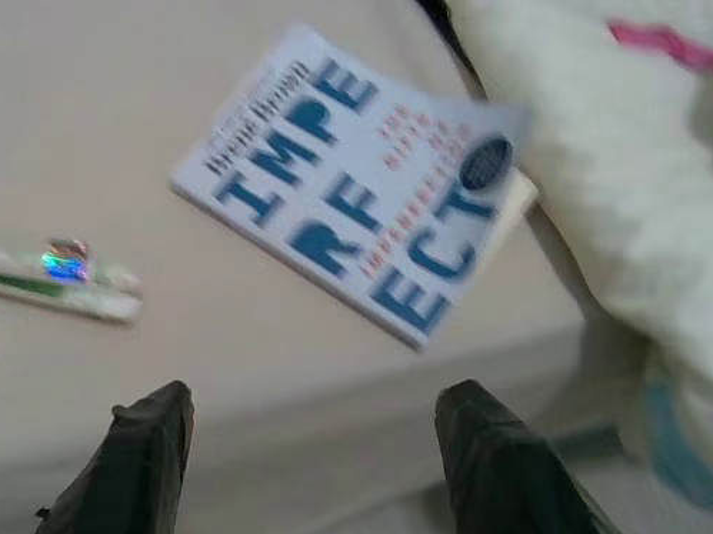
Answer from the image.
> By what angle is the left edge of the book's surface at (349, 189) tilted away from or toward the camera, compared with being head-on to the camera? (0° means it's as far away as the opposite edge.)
toward the camera by 3°
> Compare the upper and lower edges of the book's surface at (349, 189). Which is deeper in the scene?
the upper edge
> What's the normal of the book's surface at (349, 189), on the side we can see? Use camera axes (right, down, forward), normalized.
[0.06, -0.39, -0.92]
